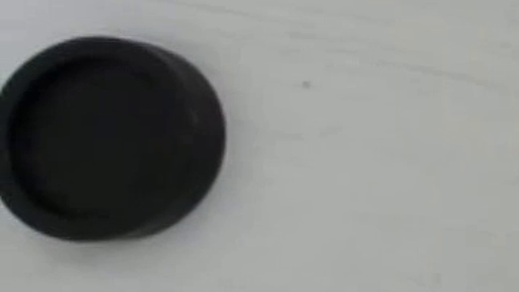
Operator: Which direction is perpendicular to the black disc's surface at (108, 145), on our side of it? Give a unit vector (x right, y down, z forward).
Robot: (-0.52, -0.06, -0.85)
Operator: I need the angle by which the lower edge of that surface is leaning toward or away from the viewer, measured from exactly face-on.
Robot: 5° toward the viewer
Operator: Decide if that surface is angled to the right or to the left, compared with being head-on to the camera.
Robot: to the left
